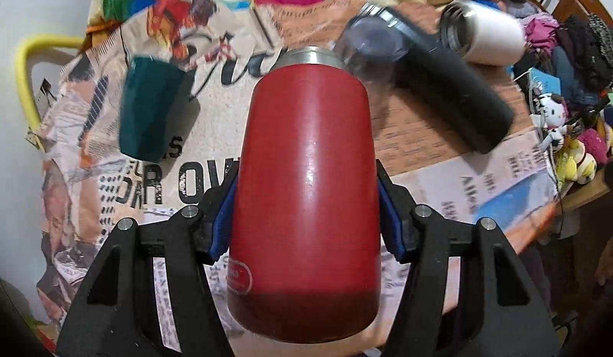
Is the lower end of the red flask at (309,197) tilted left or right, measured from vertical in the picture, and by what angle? 2 degrees left
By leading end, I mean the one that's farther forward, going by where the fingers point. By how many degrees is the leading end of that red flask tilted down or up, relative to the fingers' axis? 42 degrees up
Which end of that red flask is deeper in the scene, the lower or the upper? the upper end
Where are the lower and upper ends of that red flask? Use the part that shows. (304,343) and (313,47)
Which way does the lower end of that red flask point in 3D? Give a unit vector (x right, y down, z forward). (-0.03, 0.96, -0.26)
